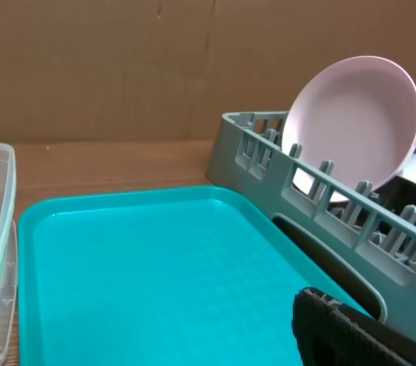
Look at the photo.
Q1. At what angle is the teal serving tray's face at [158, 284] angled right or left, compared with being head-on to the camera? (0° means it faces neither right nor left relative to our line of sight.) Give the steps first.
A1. Normal (right, down, forward): (0.20, -0.86, -0.47)
Result: right by 11°

